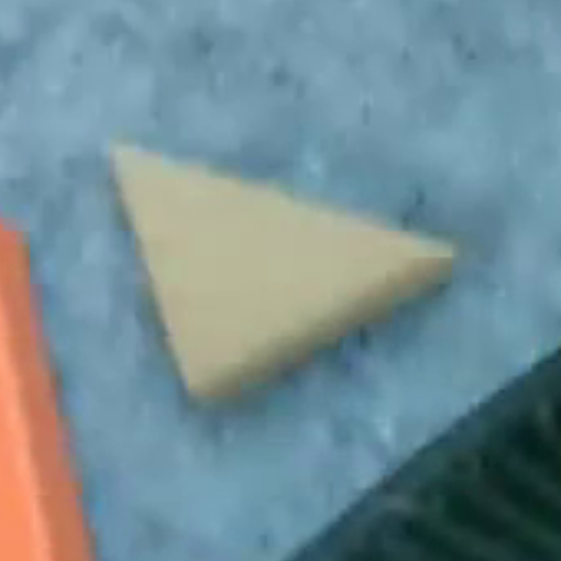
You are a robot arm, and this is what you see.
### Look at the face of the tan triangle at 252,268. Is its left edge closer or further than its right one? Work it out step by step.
Normal (right, down, forward): [-0.44, -0.19, -0.88]
Result: further

